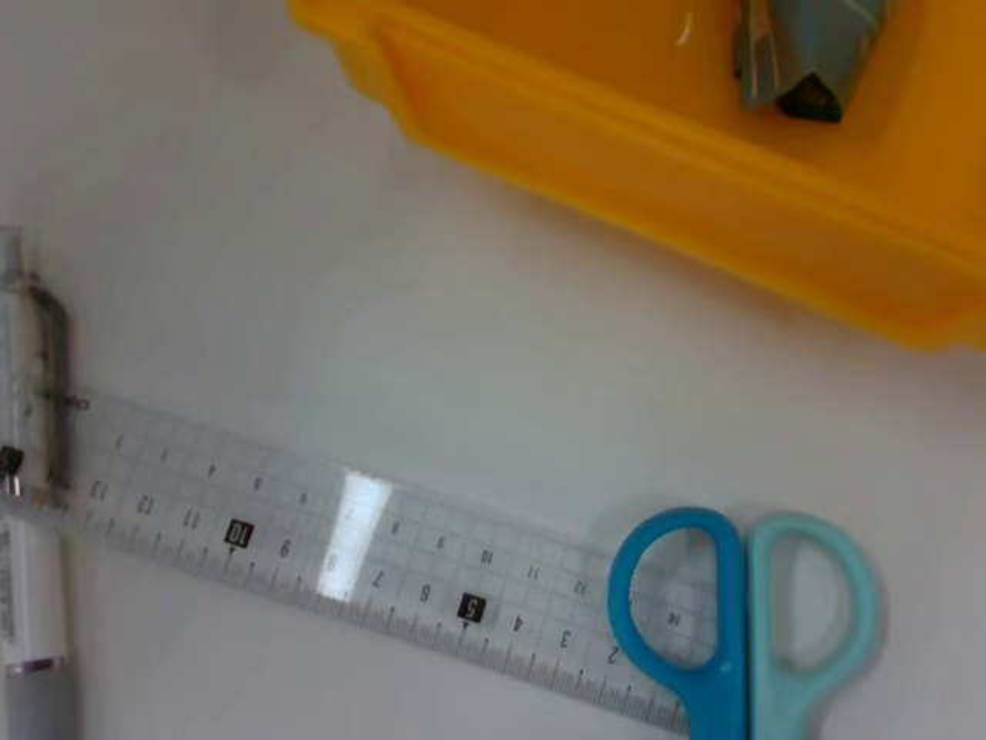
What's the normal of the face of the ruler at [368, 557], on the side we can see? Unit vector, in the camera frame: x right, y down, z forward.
(-0.07, -0.25, -0.97)

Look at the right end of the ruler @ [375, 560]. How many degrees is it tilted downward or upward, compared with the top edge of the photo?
Down by 19°

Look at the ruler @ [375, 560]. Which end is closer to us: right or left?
Right

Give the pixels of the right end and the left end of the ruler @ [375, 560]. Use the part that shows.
[703, 675] and [28, 441]

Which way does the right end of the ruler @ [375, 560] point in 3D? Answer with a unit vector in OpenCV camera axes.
(0.94, 0.30, -0.14)

